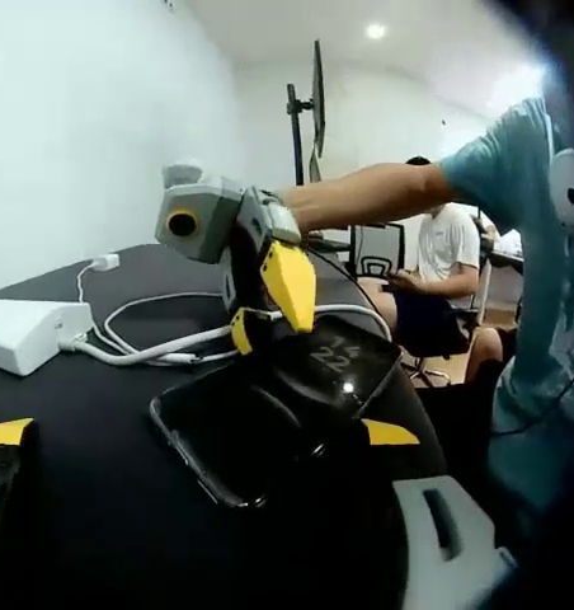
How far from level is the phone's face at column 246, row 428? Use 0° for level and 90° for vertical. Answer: 6 deg.
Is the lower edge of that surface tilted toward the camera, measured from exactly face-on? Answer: Yes.
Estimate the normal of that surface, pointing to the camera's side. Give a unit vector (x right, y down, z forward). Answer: x=0.05, y=-0.91, z=-0.41
